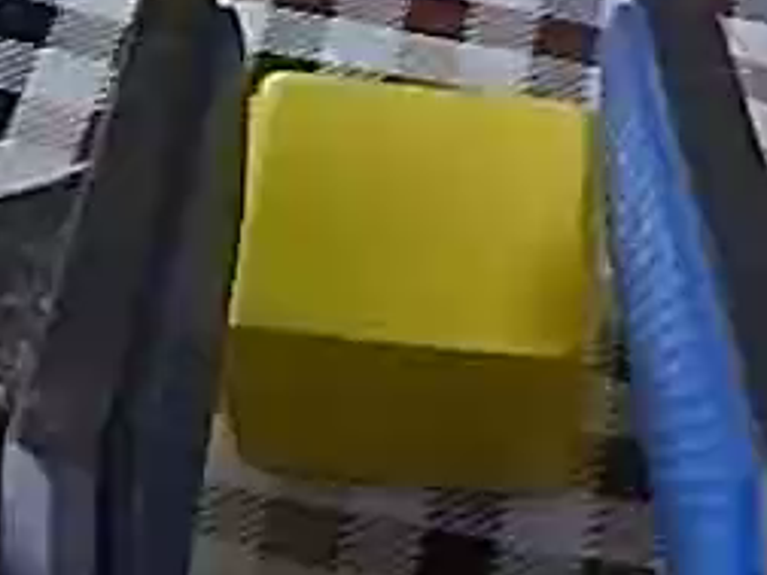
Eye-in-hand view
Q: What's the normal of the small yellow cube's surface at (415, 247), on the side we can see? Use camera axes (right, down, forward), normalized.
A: [0.02, -0.46, -0.89]
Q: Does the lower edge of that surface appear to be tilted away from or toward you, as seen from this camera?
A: Toward me.
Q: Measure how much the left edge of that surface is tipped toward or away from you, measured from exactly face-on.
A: Toward me by 2°.
